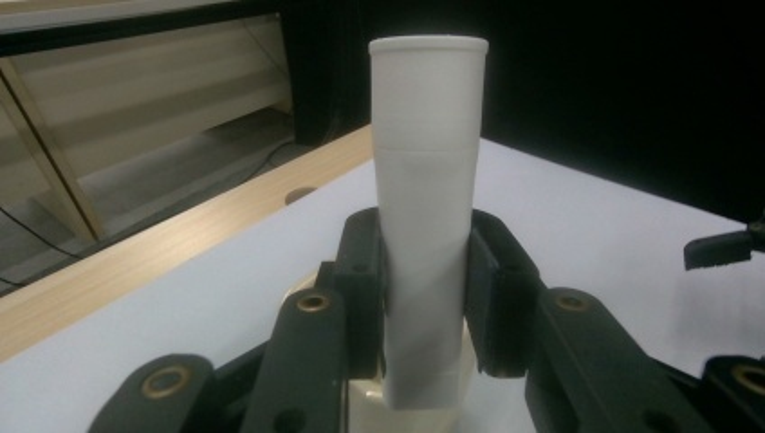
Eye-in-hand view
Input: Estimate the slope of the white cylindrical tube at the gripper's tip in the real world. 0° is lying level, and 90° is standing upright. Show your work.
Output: Ends: lower (419, 410); upper (429, 37)
Axis, upper to lower (right, down, forward): (0.00, 0.96, 0.29)
Up: (0.03, -0.79, -0.61)
Result: 69 degrees.
